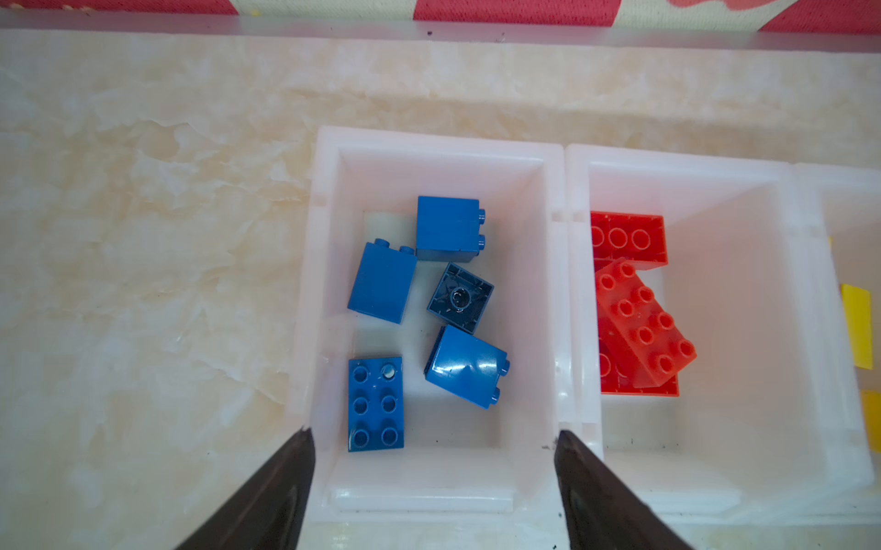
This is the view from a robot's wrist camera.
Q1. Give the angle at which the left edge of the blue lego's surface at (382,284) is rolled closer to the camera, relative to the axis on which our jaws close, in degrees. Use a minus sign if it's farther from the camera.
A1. 4

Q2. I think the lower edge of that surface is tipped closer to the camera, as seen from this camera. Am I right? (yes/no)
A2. Yes

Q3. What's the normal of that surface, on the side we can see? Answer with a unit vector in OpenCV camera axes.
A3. (0.09, -0.18, -0.98)

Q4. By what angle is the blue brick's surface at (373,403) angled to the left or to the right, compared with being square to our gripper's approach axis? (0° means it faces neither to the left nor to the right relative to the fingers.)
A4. Right by 6 degrees

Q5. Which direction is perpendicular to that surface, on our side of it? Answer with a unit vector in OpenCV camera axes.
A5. (0.10, -0.16, -0.98)

